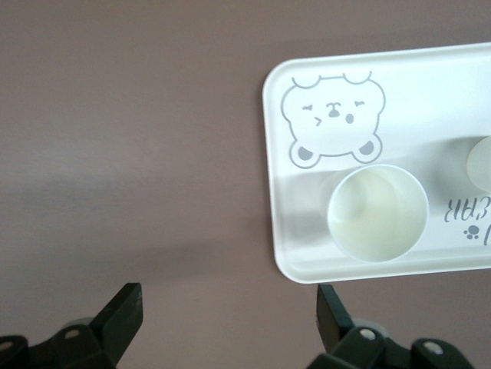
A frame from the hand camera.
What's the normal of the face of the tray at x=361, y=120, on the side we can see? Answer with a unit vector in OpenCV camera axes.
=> [-0.01, 0.10, -0.99]
